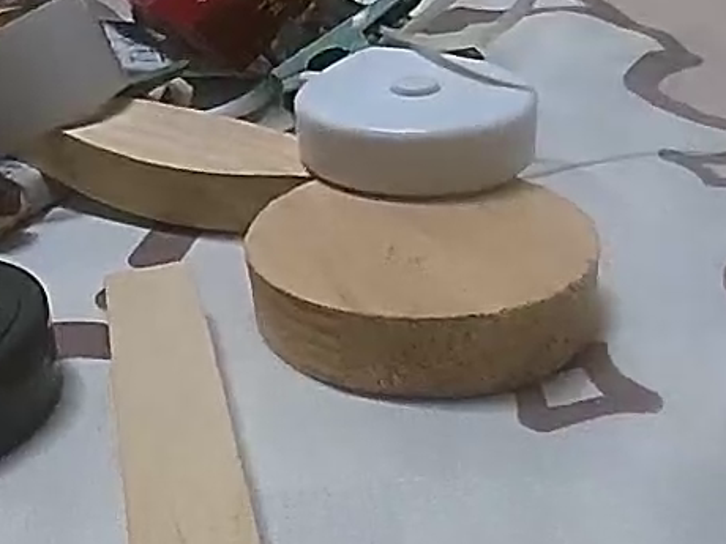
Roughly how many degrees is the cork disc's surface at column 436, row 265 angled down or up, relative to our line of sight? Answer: 61° up.
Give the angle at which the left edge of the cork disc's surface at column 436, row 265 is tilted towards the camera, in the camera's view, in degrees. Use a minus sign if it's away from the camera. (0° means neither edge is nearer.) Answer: 0
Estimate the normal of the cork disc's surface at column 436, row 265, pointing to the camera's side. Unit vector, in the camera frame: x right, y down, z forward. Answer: (-0.04, -0.87, -0.49)
